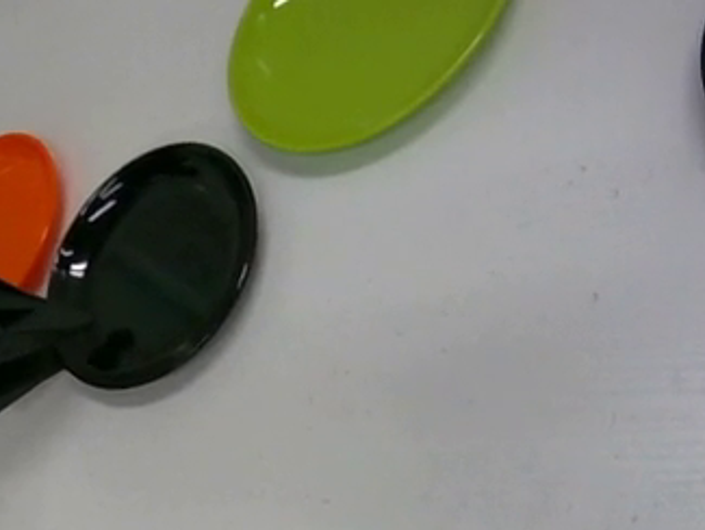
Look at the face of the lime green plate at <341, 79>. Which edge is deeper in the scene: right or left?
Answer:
left
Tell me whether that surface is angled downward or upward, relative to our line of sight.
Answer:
up
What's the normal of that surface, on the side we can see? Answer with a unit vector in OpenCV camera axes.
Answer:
x=-0.38, y=-0.44, z=-0.81
